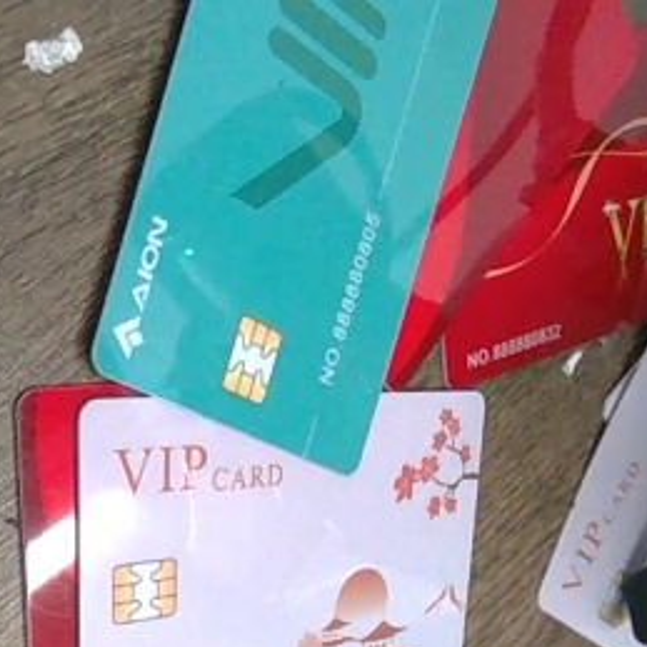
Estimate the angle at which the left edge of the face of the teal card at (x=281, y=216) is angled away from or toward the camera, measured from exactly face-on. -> toward by 42 degrees
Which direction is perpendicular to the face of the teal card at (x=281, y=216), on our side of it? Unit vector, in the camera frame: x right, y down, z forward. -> x=0.70, y=-0.01, z=-0.71
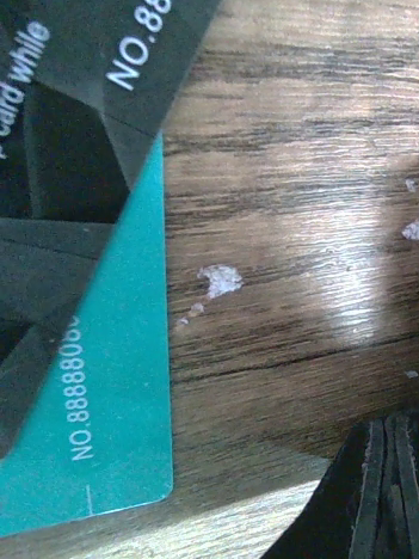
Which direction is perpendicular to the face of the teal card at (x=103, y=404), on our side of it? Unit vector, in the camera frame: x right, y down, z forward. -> x=0.11, y=0.41, z=-0.91
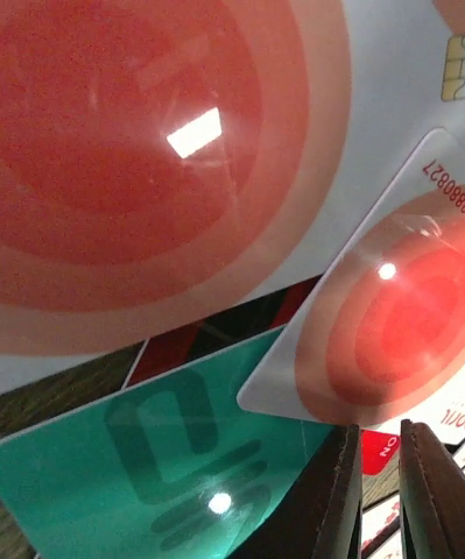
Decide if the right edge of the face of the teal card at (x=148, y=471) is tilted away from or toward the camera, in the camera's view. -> away
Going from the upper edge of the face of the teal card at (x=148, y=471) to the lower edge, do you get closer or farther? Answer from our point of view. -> farther
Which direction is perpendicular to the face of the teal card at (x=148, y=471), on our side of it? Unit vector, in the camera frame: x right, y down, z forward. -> x=0.36, y=0.40, z=-0.84
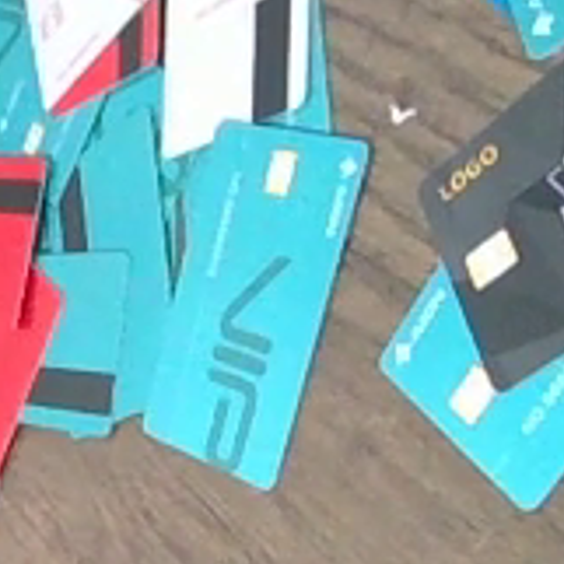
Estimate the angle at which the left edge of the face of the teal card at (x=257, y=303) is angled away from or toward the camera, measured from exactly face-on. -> away by 48 degrees
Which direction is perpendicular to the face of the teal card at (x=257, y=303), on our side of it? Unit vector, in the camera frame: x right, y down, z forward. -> x=-0.73, y=-0.12, z=-0.67
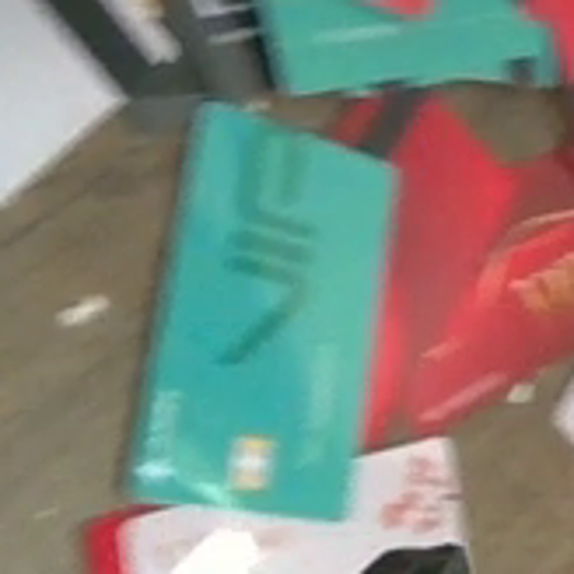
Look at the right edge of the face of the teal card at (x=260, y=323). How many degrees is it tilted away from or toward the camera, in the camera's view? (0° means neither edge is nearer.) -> away by 35 degrees
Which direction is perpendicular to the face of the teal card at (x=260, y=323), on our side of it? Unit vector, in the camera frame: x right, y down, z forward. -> x=0.58, y=-0.10, z=-0.81
